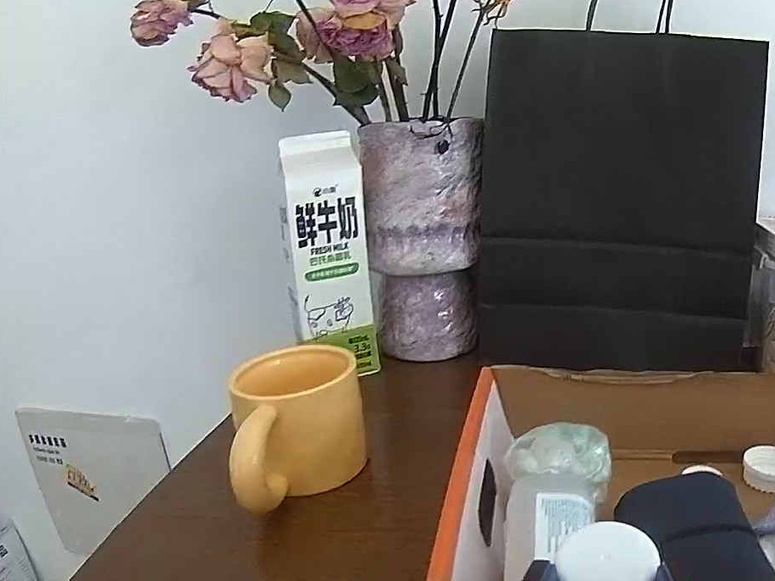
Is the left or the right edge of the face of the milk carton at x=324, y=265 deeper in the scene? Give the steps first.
Normal (right, down, forward): (0.28, 0.20, -0.94)
Result: right
